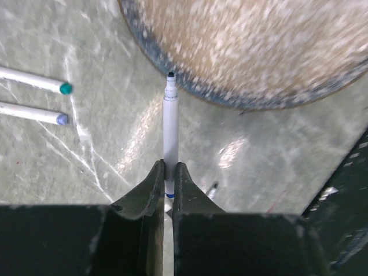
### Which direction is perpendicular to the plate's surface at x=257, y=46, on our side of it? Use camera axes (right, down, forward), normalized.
(-0.07, 0.15, -0.99)

